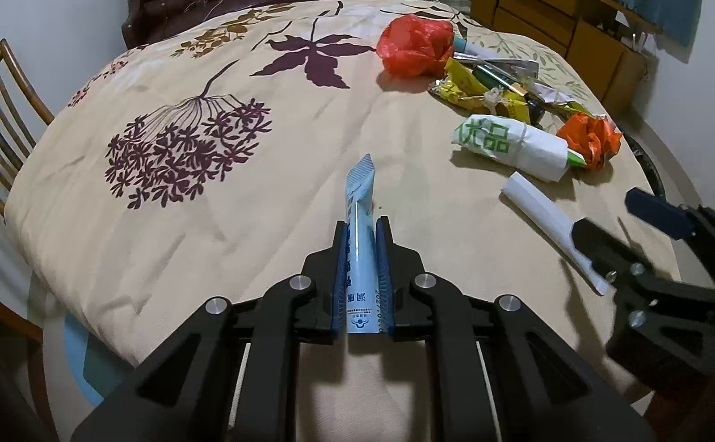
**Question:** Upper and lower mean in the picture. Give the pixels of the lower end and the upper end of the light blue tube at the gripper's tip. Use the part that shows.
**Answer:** (x=363, y=333) and (x=358, y=154)

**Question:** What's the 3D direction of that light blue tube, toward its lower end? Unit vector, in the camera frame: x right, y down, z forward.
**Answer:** [0.01, 0.72, -0.70]

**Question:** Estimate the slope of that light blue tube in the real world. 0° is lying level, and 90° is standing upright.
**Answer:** 14°

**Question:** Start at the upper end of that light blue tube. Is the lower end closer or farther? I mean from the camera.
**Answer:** closer

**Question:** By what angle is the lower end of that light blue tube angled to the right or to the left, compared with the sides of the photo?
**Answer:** 2° right

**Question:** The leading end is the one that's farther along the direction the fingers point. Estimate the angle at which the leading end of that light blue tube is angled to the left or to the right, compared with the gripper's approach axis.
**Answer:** 1° left

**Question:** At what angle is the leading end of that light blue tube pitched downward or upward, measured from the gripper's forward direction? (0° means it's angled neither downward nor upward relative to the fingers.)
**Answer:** 18° up

